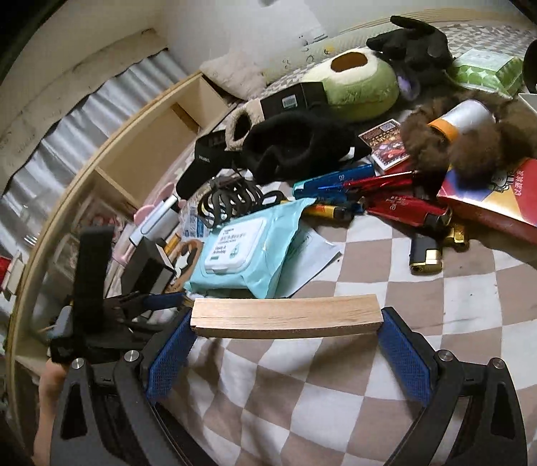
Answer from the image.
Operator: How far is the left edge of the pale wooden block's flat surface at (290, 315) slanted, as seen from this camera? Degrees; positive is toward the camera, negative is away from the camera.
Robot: 0
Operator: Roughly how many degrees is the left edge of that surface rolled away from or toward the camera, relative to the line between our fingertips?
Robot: 0 degrees.
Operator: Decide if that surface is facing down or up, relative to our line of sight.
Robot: Up.
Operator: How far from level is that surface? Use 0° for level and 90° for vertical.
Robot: 31 degrees.
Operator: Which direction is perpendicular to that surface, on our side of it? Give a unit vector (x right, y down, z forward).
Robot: (-0.06, -0.75, -0.66)
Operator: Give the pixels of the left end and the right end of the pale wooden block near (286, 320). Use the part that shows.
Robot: (190, 319) and (382, 311)
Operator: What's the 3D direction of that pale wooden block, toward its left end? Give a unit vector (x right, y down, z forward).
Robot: (-1.00, 0.03, 0.06)
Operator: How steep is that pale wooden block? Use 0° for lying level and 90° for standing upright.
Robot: 31 degrees.
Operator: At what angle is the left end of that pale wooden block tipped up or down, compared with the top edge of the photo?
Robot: Down by 2 degrees.
